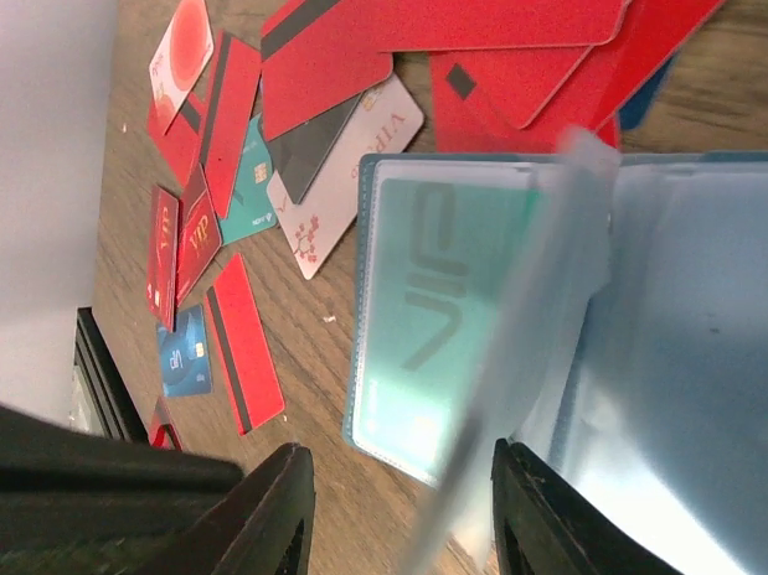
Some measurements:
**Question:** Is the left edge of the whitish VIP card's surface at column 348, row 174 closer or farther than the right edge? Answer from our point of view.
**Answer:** Farther

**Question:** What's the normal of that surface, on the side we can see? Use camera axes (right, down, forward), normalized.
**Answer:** (-0.74, 0.04, -0.68)

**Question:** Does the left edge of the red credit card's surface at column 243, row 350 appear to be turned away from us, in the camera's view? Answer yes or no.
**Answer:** Yes

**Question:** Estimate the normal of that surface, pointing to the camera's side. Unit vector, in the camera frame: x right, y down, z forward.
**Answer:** (-0.74, 0.04, -0.67)

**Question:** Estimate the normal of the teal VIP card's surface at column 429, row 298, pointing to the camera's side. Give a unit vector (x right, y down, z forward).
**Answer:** (-0.73, 0.04, -0.68)

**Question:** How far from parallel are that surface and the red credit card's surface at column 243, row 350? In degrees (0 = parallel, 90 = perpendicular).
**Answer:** 1°

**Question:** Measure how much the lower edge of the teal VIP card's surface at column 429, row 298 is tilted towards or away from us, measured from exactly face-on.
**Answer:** Away by 4°

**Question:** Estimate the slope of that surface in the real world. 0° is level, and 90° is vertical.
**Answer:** 1°

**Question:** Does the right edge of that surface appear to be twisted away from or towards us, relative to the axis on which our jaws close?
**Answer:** Towards

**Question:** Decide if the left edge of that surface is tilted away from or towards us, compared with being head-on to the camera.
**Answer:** Away

